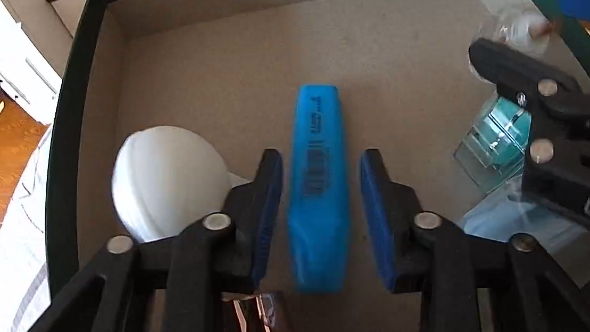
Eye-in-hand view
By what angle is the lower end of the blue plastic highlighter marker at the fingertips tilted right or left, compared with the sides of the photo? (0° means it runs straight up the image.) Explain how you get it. Ends: lower <318, 293>; upper <317, 84>
Result: 0°
